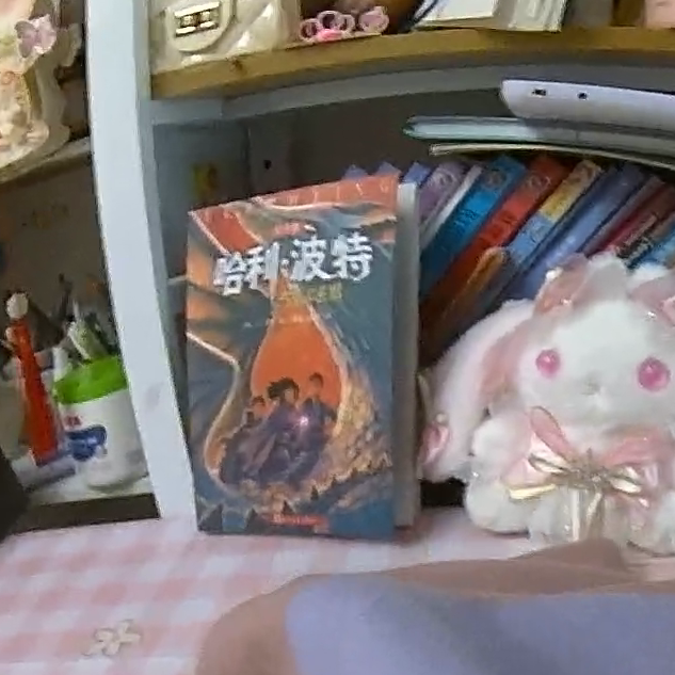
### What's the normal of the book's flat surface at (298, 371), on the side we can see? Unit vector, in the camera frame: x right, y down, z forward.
x=-0.51, y=0.00, z=-0.86

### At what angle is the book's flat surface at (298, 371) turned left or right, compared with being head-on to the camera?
left by 34 degrees

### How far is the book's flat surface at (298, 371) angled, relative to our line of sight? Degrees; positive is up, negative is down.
-3

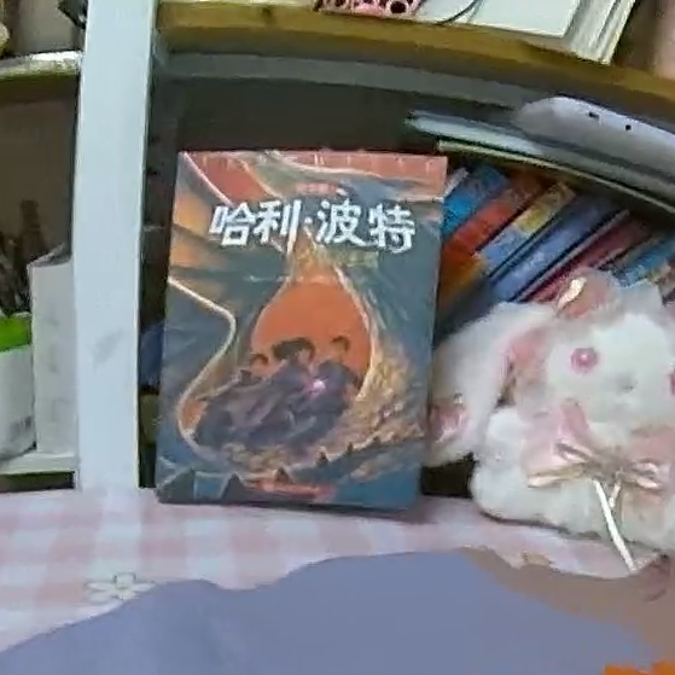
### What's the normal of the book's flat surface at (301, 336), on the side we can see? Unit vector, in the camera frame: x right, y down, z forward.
x=-0.10, y=-0.11, z=-0.99

